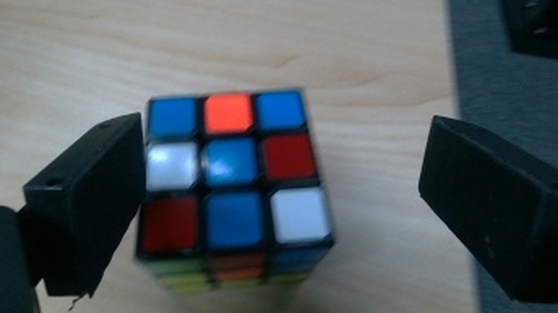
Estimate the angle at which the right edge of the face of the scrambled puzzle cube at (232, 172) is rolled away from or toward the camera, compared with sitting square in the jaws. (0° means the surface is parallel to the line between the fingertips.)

1 degree away

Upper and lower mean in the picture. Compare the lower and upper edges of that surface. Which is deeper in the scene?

Upper

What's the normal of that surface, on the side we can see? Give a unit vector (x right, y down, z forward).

[0.11, -0.43, -0.89]

